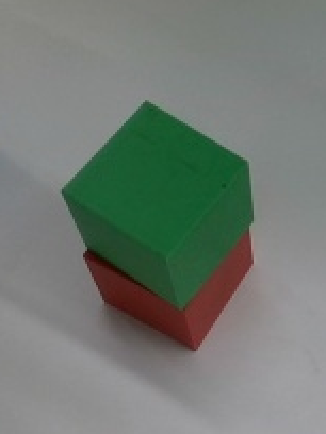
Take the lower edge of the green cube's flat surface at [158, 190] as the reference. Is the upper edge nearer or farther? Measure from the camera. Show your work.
Normal (right, down, forward): (-0.11, -0.39, -0.91)
Result: Farther
